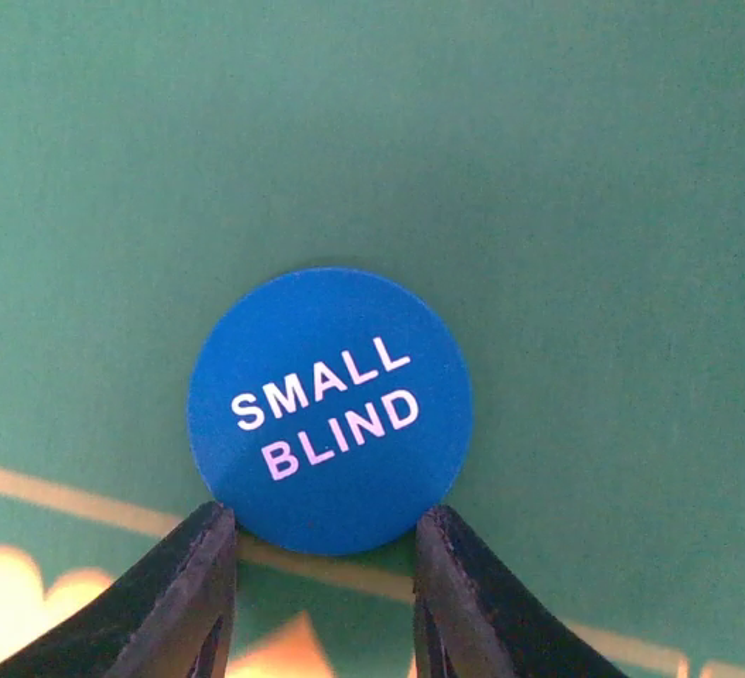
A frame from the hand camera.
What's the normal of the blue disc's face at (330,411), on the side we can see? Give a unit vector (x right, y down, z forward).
(0.06, -0.04, -1.00)
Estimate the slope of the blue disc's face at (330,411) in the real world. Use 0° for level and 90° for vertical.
1°
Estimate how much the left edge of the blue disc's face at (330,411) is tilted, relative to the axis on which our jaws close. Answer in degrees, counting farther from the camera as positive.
0
